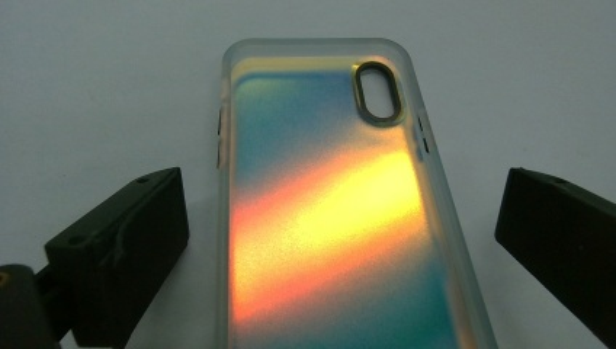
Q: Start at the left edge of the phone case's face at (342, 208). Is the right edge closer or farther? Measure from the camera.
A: Farther.
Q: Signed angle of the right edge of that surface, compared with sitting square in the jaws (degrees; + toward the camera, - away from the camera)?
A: -5
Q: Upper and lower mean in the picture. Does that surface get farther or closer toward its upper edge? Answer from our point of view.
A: Farther.
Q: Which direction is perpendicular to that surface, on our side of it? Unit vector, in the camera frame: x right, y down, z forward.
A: [0.08, -0.45, -0.89]
